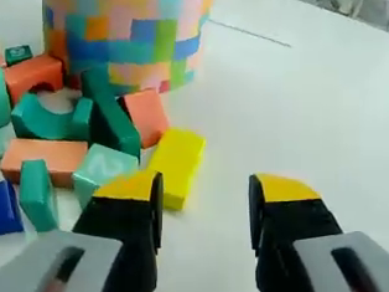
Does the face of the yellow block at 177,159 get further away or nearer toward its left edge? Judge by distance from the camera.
Nearer.
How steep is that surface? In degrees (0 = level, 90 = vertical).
2 degrees.
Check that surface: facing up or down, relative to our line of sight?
Up.
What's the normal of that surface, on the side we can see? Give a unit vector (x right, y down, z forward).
[0.17, -0.69, -0.71]
